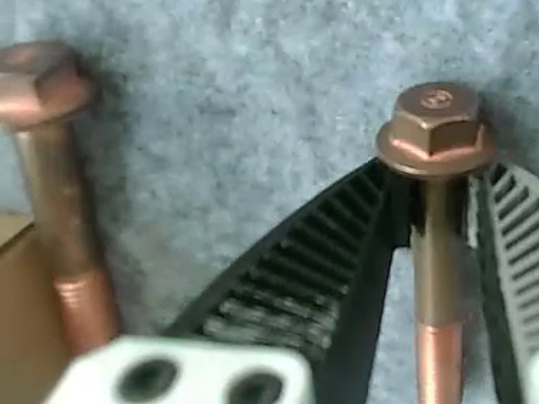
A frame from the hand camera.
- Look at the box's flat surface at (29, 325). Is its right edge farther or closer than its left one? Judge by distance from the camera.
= Farther
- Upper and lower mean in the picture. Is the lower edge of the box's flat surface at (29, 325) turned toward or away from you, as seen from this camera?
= Away
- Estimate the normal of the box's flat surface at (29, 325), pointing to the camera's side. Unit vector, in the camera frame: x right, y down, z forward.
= [0.93, 0.07, -0.36]
